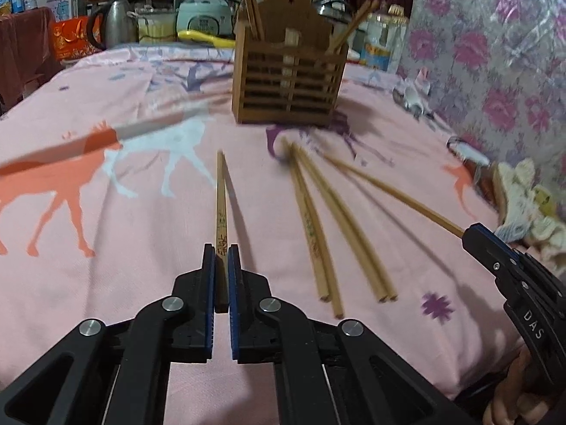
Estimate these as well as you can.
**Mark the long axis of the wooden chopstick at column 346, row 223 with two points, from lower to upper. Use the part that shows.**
column 390, row 302 and column 296, row 146

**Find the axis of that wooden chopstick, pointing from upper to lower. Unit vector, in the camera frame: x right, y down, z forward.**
[0.32, 0.71, -0.63]

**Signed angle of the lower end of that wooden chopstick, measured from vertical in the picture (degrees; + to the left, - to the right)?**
-31

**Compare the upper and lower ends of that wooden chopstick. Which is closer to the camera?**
Lower

